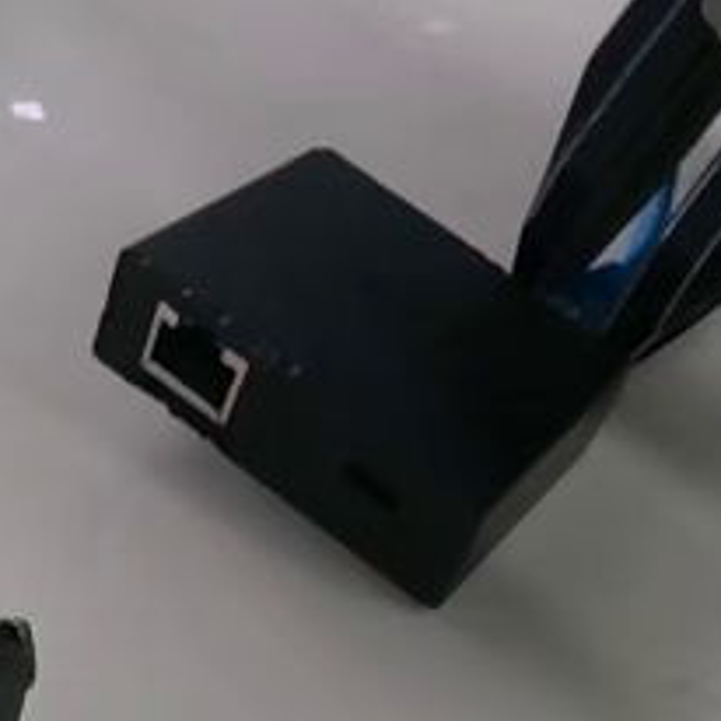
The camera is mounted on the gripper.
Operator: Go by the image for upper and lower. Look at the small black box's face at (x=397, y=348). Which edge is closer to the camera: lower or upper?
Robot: The lower edge
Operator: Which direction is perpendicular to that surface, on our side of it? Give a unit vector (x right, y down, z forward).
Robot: [0.31, -0.71, -0.63]
